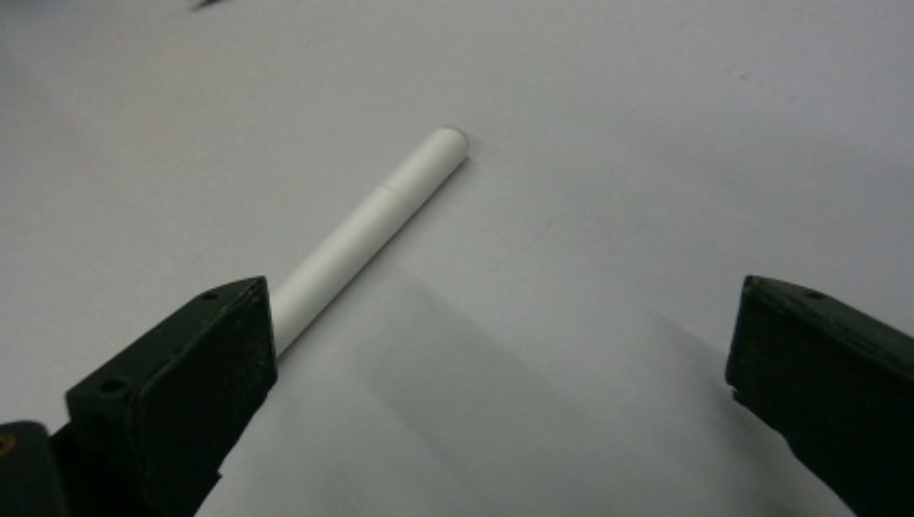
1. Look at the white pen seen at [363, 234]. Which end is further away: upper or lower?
upper
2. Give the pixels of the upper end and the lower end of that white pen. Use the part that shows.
[461, 131] and [260, 343]
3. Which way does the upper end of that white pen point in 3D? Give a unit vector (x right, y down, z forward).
[0.62, -0.73, 0.28]
